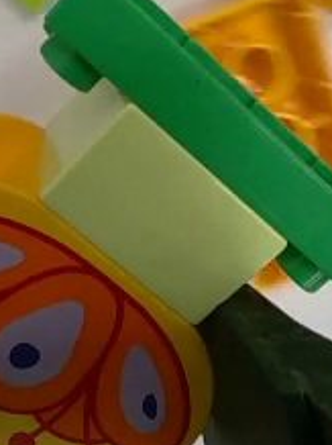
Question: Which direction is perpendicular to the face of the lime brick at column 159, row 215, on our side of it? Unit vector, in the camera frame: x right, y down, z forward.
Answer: [0.07, 0.43, -0.90]

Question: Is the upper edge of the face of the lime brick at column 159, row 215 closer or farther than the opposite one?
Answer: Closer.

